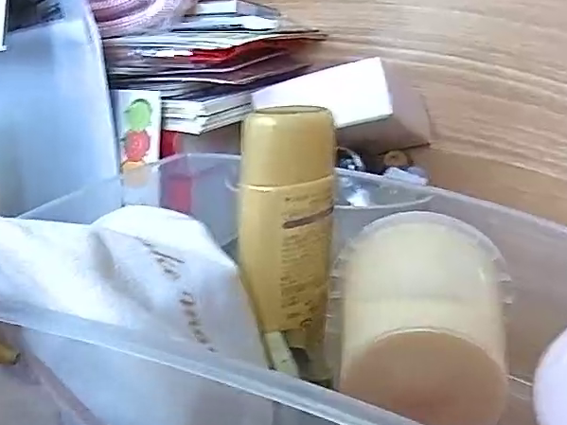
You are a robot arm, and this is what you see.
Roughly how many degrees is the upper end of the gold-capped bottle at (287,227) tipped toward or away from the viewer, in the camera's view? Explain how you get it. Ends: upper (288,105); lower (287,352)
Axis, lower to upper (right, down, forward): x=0.00, y=-0.97, z=-0.24
Result: toward the viewer by 16°
